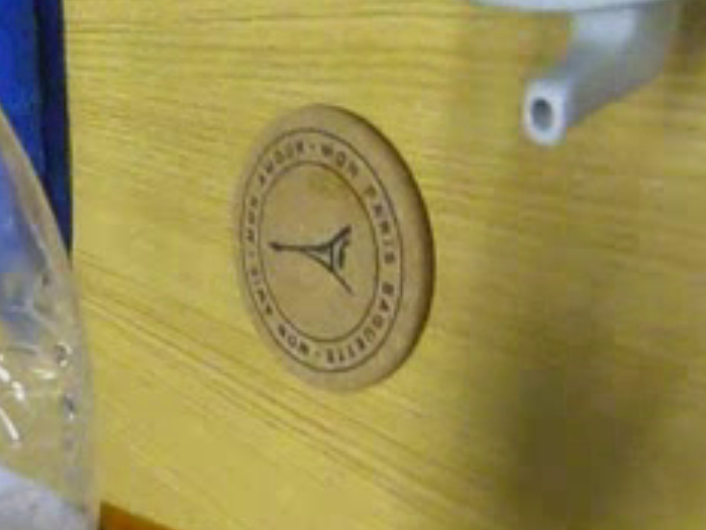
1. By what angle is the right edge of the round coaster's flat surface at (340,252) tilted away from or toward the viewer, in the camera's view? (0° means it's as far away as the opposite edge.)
48 deg toward the viewer
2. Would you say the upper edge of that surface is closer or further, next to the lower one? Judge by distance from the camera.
Closer
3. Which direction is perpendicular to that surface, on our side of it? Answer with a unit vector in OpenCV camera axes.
[-0.72, 0.22, -0.66]
